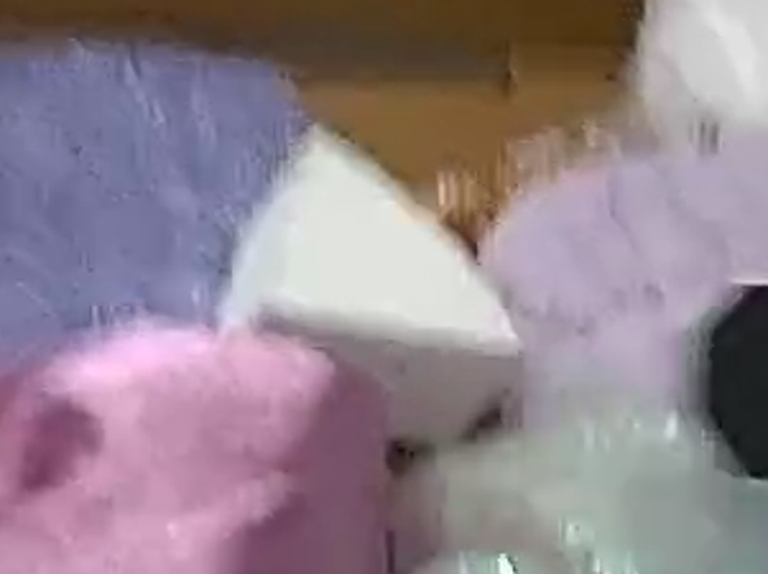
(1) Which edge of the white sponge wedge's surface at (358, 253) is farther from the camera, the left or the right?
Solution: Right
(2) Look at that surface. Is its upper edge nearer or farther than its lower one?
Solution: Farther
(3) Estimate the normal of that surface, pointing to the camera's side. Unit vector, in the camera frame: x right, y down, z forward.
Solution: [0.35, -0.69, -0.63]
